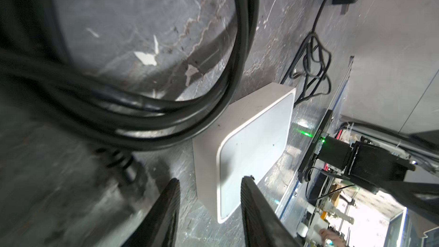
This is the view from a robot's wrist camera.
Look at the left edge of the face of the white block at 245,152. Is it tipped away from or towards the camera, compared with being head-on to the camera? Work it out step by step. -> Normal (right, down, forward): x=0.71, y=0.36, z=-0.60
Result: Towards.
